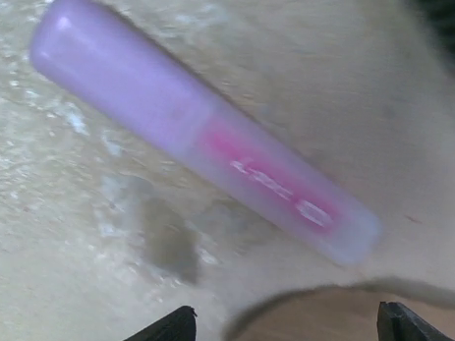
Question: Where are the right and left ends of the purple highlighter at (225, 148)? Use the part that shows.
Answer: (368, 253) and (44, 15)

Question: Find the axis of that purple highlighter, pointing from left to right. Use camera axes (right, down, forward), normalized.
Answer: [0.80, 0.56, 0.21]

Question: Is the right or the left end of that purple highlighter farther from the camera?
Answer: the right end

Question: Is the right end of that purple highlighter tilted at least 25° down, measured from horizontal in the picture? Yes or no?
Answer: yes

